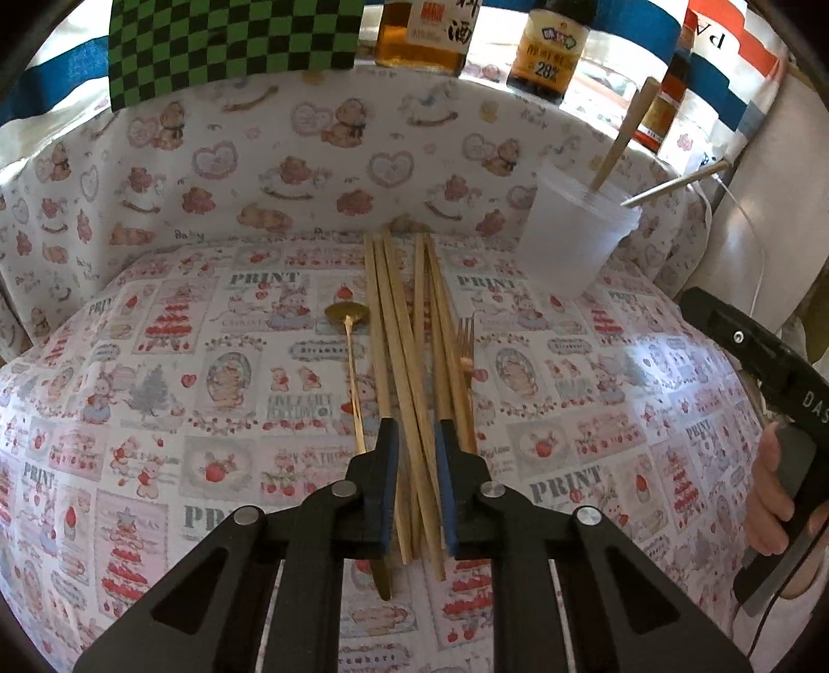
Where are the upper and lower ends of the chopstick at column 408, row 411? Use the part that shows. column 377, row 240 and column 442, row 580
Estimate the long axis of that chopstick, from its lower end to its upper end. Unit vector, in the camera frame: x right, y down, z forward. x=-0.17, y=-0.74, z=0.65
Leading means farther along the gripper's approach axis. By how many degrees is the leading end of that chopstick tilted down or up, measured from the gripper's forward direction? 35° up.
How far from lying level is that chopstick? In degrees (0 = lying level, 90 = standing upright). 3°.
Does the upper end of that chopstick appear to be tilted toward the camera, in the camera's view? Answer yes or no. No.
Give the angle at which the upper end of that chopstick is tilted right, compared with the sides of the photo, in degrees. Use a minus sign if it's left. -11
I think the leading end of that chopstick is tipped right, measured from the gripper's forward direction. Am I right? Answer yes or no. No.
